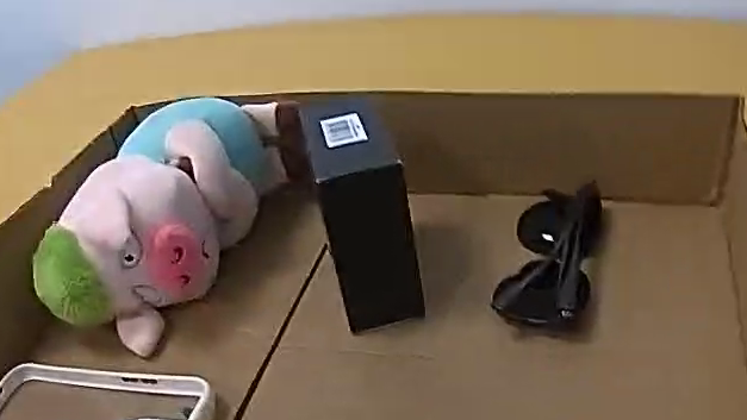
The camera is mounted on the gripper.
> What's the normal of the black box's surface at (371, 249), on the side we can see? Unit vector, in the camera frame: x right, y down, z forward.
x=0.11, y=0.50, z=-0.86
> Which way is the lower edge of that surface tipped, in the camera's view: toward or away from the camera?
away
